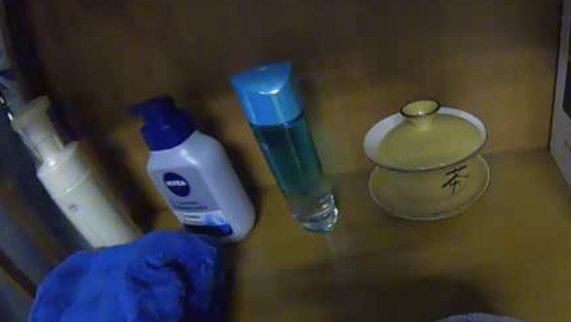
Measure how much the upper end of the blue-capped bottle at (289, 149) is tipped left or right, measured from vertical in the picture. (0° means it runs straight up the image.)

left by 22°

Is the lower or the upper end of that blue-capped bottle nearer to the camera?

the upper end

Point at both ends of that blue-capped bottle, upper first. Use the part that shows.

(258, 67) and (325, 231)

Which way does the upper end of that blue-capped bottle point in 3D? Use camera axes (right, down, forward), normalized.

x=-0.31, y=-0.75, z=-0.58

